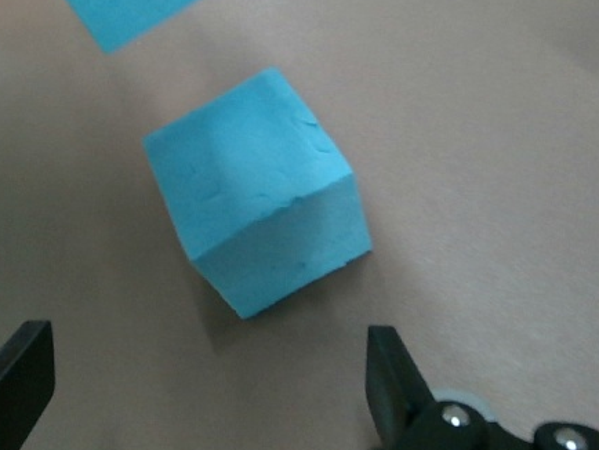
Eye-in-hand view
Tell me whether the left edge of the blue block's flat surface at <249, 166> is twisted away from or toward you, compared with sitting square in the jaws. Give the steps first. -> Normal (right, down, forward): (-0.23, -0.45, -0.86)
Line between the fingertips: (1.00, -0.02, 0.10)
Result: away from me
